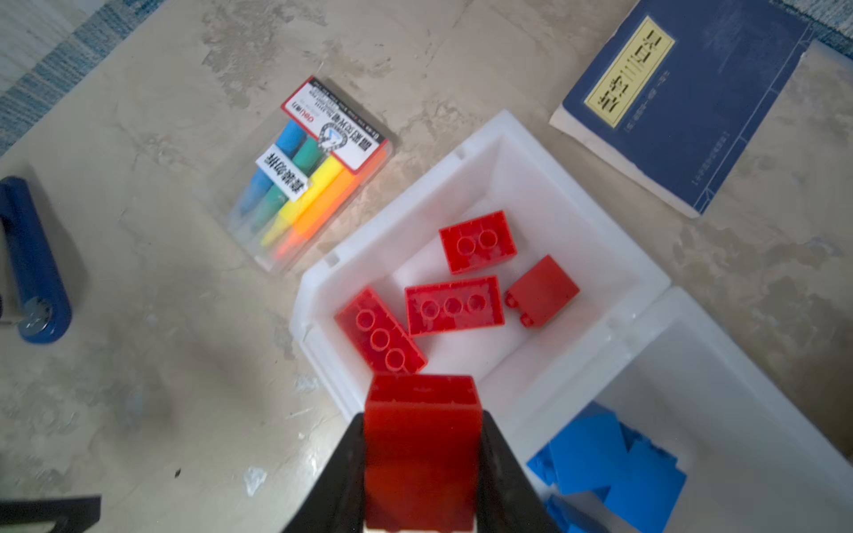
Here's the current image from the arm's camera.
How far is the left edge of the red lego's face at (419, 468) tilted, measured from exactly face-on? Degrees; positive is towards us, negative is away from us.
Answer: -2
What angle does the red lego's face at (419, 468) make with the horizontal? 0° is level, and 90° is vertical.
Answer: 18 degrees
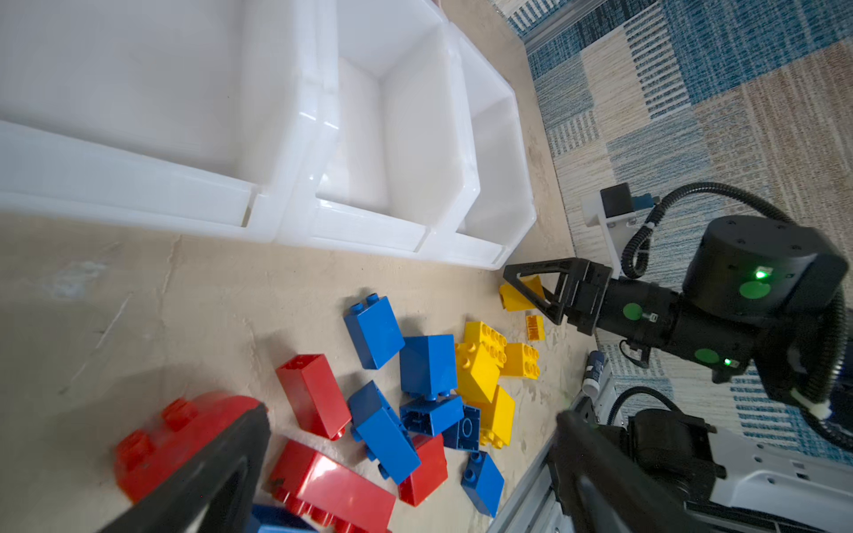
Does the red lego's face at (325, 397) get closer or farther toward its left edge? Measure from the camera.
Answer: Closer
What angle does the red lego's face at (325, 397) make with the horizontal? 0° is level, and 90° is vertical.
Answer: 0 degrees
